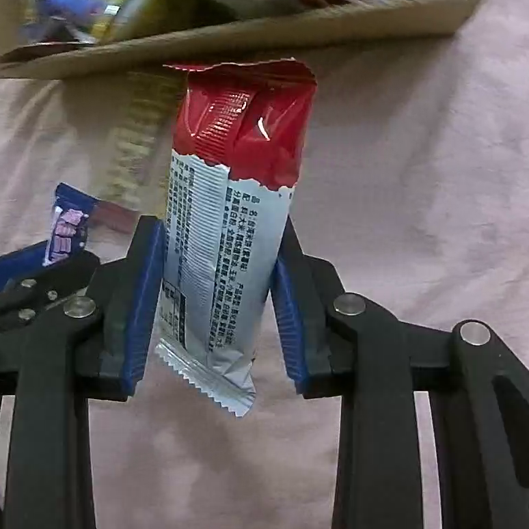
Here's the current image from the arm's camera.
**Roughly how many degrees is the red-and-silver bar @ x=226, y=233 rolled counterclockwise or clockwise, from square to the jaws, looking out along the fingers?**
clockwise by 7°

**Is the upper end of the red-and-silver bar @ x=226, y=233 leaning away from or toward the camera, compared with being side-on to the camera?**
toward

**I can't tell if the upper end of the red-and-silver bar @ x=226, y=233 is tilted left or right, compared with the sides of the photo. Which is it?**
right

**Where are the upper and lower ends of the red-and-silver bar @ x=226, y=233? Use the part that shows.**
x=254, y=54 and x=195, y=409

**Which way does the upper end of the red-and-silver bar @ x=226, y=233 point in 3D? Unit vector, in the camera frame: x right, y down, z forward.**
x=0.18, y=-0.82, z=-0.55

